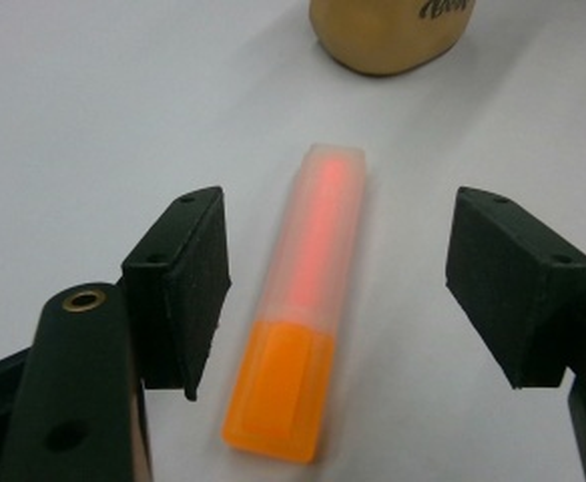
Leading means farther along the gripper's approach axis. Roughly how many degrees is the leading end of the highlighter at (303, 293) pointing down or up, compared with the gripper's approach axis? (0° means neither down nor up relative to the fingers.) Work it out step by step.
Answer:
Ends: upper (340, 145); lower (263, 454)
Axis, lower to upper (right, down, forward): (0.23, -0.81, 0.54)
Fingers: (0.03, -0.30, 0.95)
Result: 38° up
